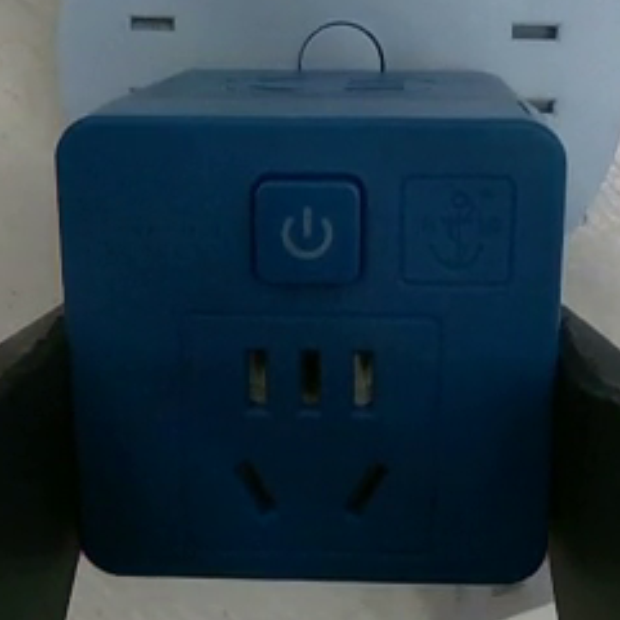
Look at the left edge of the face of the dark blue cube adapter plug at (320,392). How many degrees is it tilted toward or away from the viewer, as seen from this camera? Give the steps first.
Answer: Normal (right, down, forward): (-0.10, 0.27, -0.96)
Result: 5 degrees away
